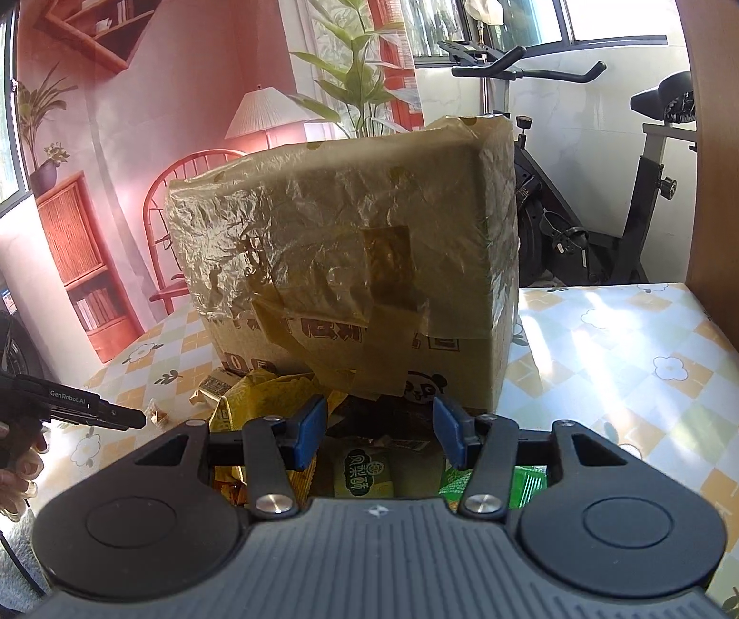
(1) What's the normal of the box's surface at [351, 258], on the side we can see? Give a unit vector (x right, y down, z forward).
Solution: x=-0.42, y=0.50, z=-0.76
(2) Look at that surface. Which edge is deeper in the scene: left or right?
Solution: The left edge
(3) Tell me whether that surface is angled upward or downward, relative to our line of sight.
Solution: Downward
